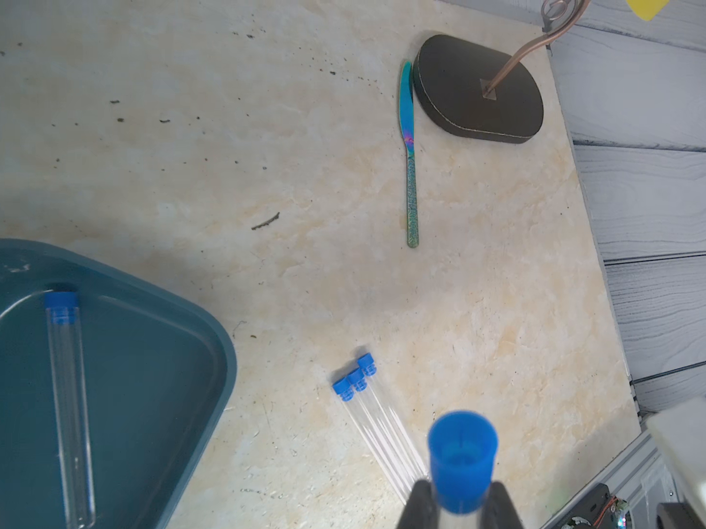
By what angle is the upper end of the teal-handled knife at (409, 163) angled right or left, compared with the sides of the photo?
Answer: 3 deg left.
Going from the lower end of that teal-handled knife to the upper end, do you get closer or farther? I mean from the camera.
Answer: Farther.
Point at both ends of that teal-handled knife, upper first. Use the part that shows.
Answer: (404, 61) and (414, 248)
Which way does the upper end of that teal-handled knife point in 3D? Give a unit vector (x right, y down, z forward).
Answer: (-0.03, -0.98, 0.20)
